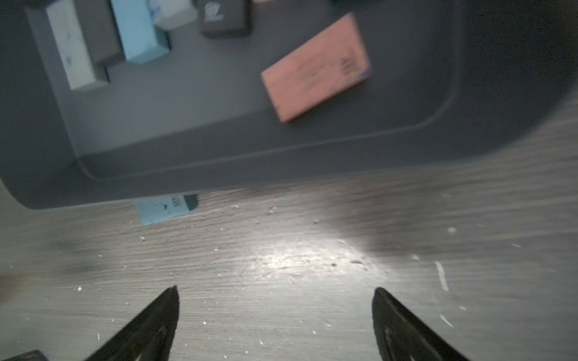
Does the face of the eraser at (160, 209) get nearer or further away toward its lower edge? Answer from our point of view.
Further away
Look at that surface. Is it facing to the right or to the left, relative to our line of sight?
Left
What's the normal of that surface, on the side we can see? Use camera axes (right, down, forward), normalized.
[-0.19, 0.27, -0.94]
